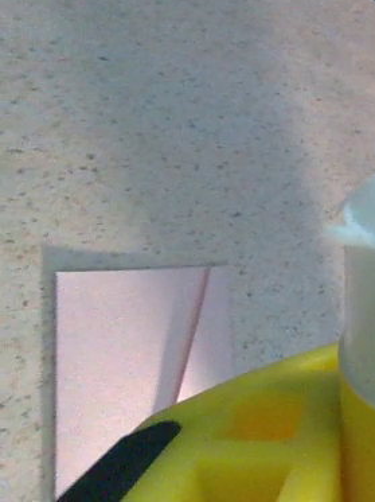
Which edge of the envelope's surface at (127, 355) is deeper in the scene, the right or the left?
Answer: Right
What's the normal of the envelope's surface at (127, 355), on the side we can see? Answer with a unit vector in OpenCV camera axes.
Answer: (0.51, -0.15, -0.84)
